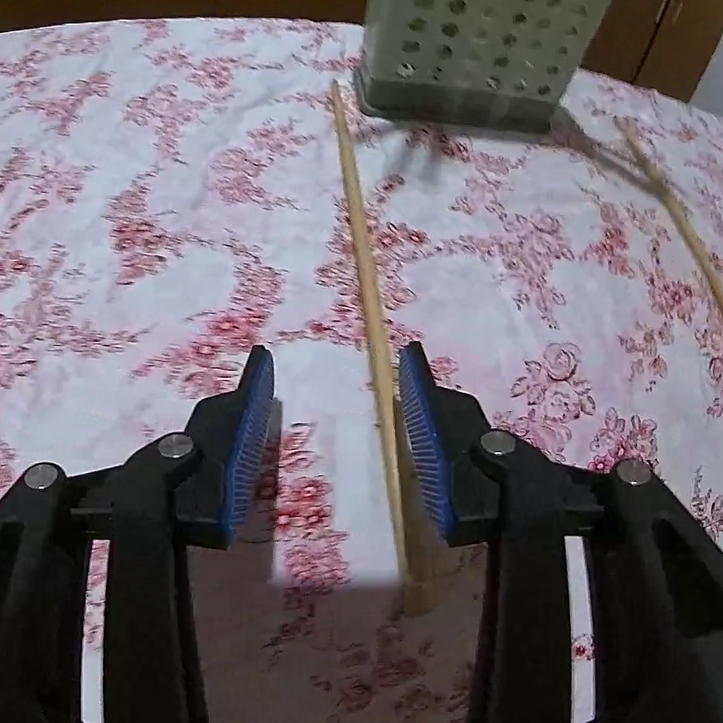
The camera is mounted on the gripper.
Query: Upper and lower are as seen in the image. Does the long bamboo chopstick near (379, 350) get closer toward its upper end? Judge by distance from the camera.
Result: no
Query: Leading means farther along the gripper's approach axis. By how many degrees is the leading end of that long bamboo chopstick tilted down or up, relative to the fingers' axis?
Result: up by 35 deg
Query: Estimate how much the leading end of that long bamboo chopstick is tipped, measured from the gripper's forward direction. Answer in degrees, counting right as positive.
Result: -7
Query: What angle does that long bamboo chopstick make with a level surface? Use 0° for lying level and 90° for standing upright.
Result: 1 deg
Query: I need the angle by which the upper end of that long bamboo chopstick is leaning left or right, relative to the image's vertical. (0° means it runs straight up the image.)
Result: left by 9 deg
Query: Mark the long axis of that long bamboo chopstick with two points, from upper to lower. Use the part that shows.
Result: (333, 81) and (419, 614)
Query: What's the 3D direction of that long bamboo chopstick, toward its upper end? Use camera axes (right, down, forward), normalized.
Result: x=-0.13, y=-0.90, z=0.41
